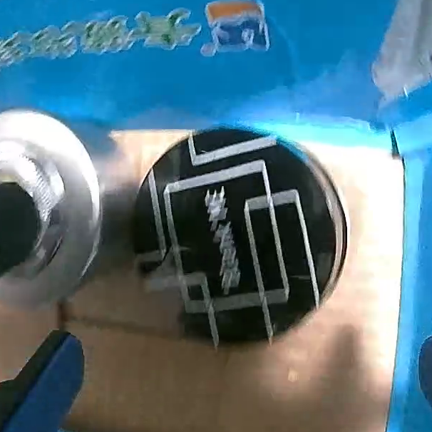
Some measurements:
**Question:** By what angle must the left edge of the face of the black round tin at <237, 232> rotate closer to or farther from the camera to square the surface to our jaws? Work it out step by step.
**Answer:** Normal (right, down, forward): [-0.25, 0.06, -0.97]
Line between the fingertips: [1.00, 0.00, -0.07]
Result: turn it 11 degrees closer to the camera

